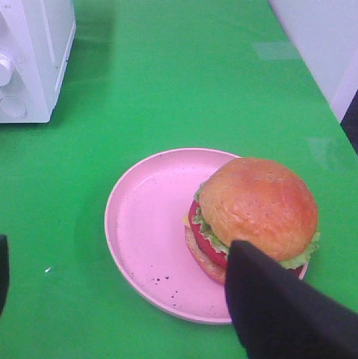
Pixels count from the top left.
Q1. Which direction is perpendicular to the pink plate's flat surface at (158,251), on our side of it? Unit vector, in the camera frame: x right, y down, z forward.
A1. [0.08, -0.64, -0.76]

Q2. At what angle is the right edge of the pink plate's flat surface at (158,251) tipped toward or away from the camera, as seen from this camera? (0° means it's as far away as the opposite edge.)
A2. Away from the camera by 3 degrees

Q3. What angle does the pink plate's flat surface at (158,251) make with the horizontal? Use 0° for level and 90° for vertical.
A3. 1 degree

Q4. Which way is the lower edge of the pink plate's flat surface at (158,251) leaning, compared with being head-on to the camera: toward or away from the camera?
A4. Toward the camera

